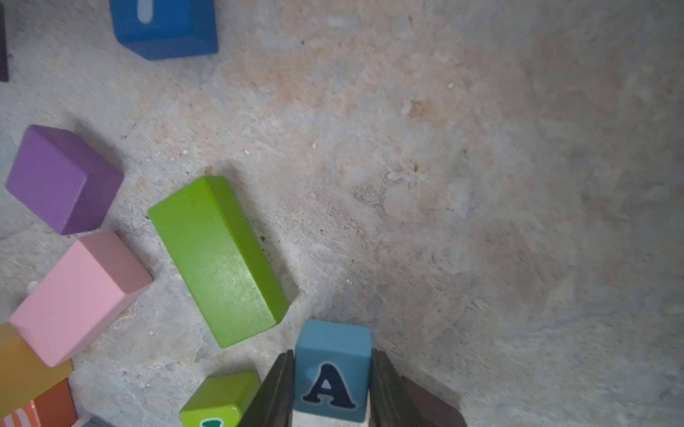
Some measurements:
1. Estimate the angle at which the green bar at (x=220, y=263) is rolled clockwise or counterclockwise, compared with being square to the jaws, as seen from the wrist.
counterclockwise by 26 degrees
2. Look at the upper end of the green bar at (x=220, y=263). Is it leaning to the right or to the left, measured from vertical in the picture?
to the left
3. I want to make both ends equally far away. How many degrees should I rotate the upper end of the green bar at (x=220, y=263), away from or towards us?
turn it away from us by 3 degrees
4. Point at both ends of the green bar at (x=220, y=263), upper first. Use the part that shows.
(x=182, y=183) and (x=256, y=338)
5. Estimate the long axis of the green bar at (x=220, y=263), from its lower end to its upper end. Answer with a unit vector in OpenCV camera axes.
(-0.41, -0.91, -0.09)
